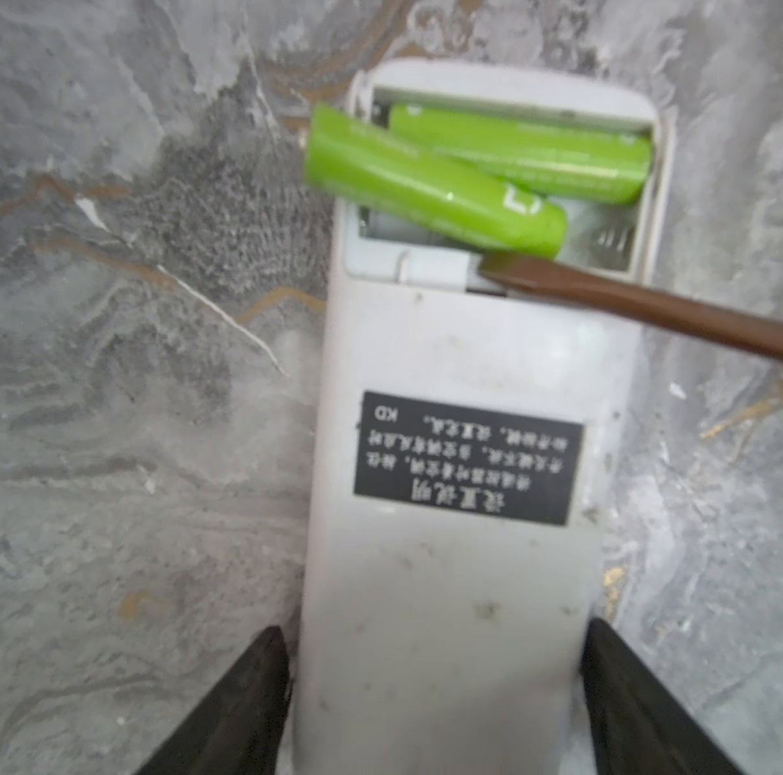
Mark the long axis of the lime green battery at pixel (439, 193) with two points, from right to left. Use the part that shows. (563, 240) and (305, 143)
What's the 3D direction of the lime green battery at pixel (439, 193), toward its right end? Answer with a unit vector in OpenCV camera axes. (0.96, 0.21, 0.19)
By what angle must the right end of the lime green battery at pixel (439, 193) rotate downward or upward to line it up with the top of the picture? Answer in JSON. {"turn": "up", "degrees": 20}
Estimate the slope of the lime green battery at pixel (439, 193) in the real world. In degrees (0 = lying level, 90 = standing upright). 17°
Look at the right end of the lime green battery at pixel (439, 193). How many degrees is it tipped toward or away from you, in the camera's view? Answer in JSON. {"direction": "away", "degrees": 12}
